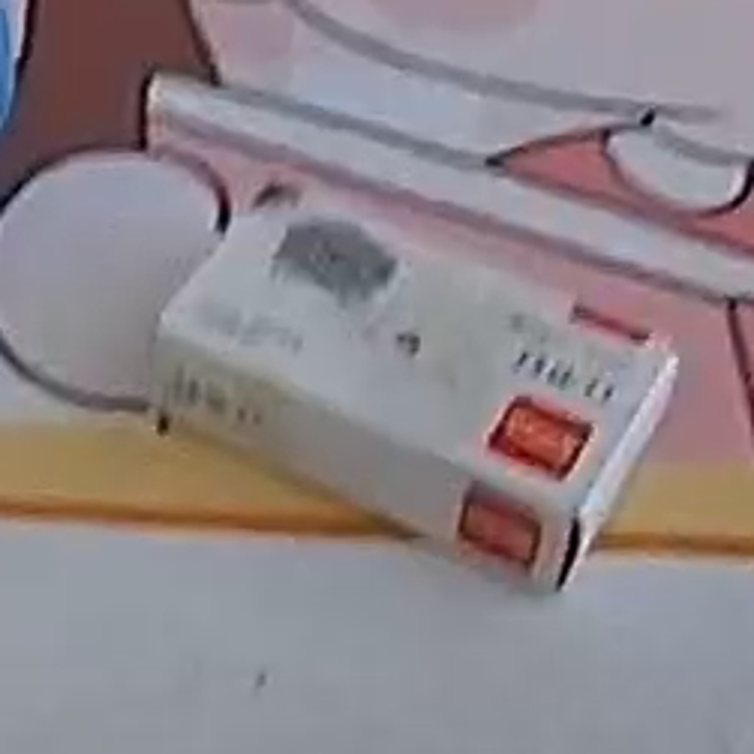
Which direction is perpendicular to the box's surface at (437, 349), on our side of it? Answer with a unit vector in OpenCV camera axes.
[0.08, -0.65, -0.76]
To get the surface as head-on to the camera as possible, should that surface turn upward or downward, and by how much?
turn it down by 41°
